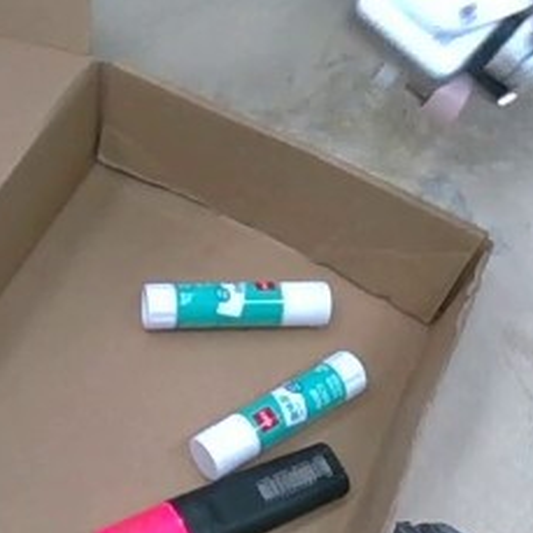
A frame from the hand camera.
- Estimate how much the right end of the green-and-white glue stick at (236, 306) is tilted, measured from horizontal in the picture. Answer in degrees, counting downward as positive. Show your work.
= Ends: right (331, 304); left (142, 308)
Result: -1
